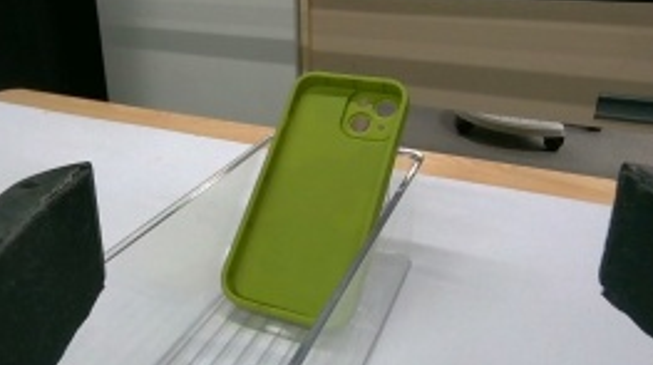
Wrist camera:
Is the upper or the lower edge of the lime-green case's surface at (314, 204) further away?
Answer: Upper
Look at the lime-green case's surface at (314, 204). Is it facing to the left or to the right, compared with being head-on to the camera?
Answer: Left
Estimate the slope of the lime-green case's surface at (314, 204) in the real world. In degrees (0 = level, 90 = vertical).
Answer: 39°
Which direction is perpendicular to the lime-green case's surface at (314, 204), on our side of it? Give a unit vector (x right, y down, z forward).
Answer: (-0.19, -0.43, -0.88)
